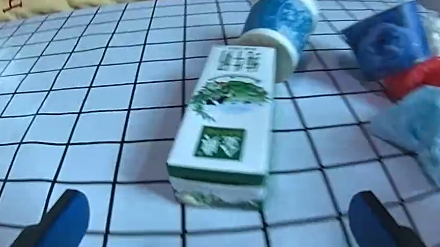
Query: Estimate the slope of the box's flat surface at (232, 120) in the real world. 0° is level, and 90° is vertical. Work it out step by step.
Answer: Normal (right, down, forward): (-0.06, -0.72, -0.69)
Up: (-0.02, -0.74, -0.67)
Result: 2 degrees
